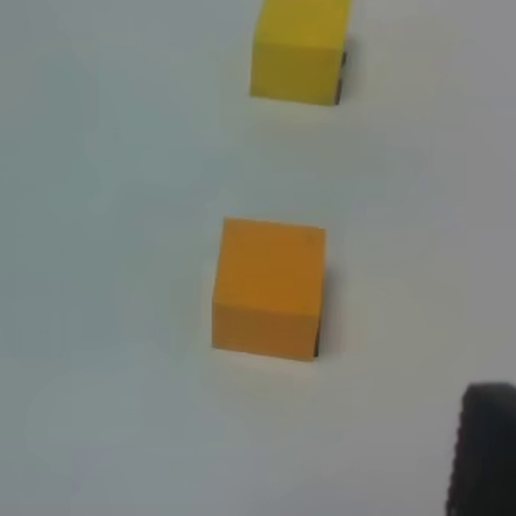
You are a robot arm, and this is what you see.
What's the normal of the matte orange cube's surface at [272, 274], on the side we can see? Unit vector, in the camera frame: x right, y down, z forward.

(0.03, -0.52, -0.86)

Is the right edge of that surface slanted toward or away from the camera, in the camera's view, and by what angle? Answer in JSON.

{"direction": "away", "degrees": 3}

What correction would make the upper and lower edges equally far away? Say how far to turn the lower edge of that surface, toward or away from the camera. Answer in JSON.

{"turn": "away", "degrees": 30}

